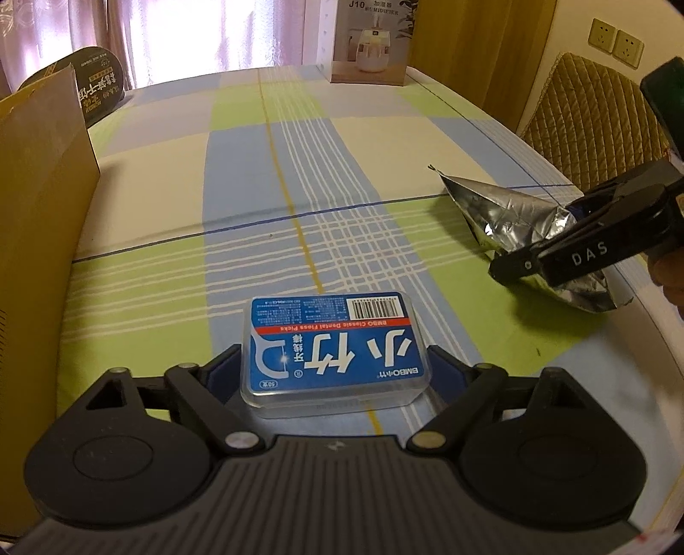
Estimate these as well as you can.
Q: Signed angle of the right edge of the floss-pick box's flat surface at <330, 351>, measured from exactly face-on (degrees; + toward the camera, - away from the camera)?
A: -5
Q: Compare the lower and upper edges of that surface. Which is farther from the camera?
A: upper
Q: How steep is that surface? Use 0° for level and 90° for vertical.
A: 2 degrees
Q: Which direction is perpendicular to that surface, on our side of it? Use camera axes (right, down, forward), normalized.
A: [0.10, -0.64, -0.76]
